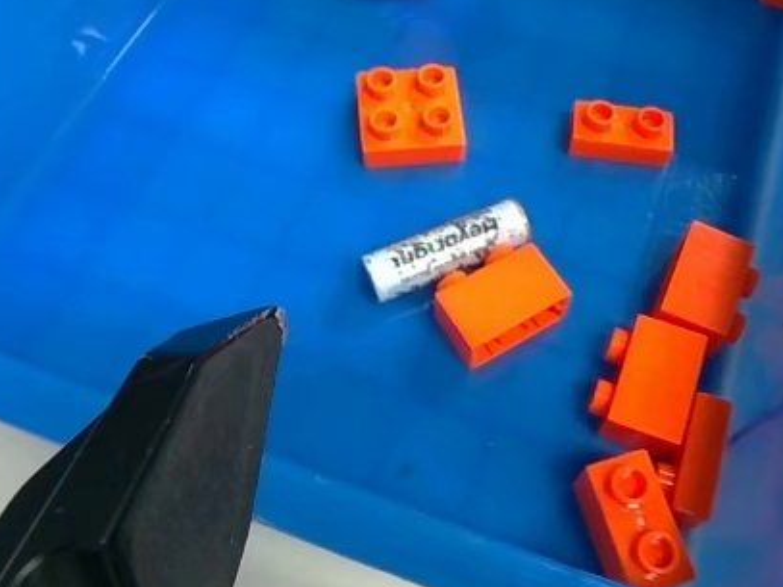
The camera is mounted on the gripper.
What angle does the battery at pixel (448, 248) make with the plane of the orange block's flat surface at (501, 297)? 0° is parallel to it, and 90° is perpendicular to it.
0 degrees.
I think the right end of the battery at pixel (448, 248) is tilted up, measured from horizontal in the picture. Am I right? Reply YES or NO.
YES
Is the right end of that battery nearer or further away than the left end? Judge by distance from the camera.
Further away.
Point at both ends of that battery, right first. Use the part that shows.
(526, 215) and (370, 281)
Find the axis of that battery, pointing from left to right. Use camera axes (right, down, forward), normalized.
(0.91, -0.40, 0.15)
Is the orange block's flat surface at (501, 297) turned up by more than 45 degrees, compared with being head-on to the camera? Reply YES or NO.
NO
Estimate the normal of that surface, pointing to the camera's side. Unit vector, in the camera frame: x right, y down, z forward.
(-0.02, -0.37, -0.93)
